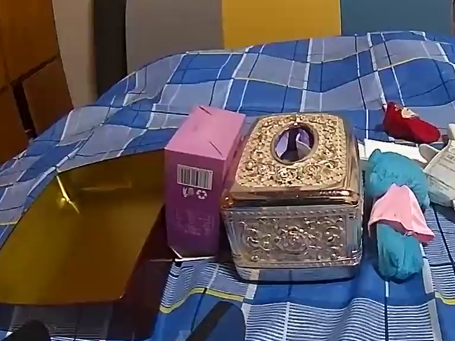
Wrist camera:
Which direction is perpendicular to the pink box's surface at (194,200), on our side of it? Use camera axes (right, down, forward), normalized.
[-0.21, 0.52, -0.83]
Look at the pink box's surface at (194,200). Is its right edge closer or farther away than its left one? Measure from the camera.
Closer.
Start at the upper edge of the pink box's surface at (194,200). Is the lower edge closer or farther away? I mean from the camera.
Farther away.
